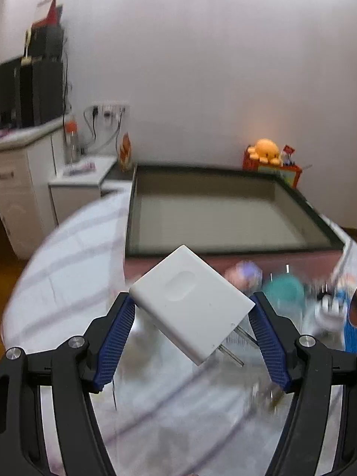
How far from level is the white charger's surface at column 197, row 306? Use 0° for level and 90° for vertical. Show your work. Normal (right, down, forward): x=-0.01, y=-0.60, z=-0.80
Up: x=0.09, y=-0.78, z=-0.62
Result: 15°
